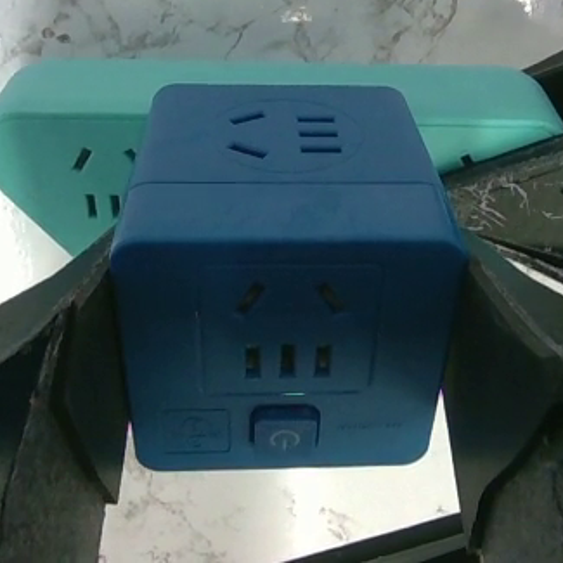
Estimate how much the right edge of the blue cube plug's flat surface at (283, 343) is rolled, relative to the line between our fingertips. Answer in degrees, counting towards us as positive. -4
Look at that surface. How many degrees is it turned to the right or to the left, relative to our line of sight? to the right by 4 degrees
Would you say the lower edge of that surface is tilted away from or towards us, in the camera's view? away from us
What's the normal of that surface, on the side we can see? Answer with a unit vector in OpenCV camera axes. x=0.04, y=0.61, z=-0.79
